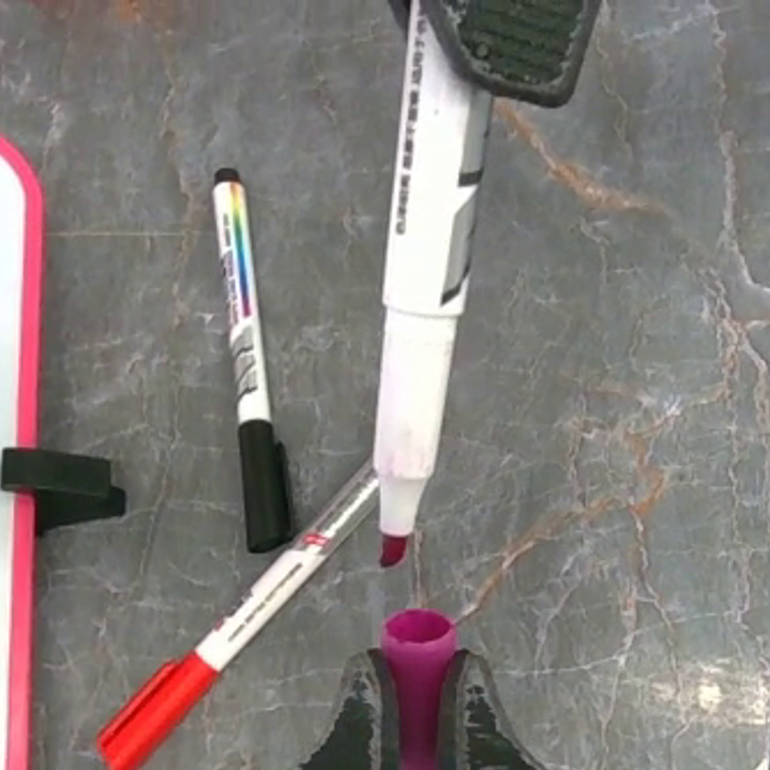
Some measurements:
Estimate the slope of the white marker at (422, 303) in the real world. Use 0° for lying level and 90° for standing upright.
42°.
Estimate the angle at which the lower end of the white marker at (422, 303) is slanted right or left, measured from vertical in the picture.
6° left.
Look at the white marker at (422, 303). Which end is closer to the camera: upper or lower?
Upper.
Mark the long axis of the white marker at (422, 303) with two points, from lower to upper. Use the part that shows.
(393, 566) and (454, 7)
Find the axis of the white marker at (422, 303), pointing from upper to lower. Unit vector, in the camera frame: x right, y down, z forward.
(-0.10, 0.95, 0.29)
